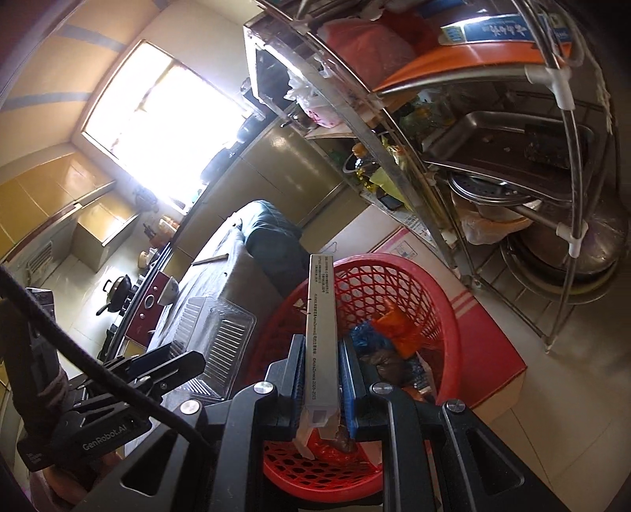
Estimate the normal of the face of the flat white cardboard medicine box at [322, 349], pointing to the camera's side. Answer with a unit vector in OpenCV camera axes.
x=-0.05, y=-0.83, z=-0.56

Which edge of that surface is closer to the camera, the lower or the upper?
The lower edge.

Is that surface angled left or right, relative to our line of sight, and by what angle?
Left by 2°.

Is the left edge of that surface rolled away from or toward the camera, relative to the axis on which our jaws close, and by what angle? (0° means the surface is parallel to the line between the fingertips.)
Away from the camera by 3°.

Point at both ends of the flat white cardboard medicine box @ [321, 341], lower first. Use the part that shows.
[321, 427] and [321, 254]

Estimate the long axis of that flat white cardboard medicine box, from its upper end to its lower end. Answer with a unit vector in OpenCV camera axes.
x=-0.02, y=0.57, z=-0.82

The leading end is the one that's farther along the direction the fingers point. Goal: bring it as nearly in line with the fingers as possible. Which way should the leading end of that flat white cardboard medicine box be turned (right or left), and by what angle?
0°.

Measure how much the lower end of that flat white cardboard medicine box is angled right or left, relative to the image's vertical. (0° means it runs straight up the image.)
0°.

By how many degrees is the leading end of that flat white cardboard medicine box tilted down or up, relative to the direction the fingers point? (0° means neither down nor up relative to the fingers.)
Up by 25°.

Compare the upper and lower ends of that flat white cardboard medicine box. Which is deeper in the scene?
The upper end.

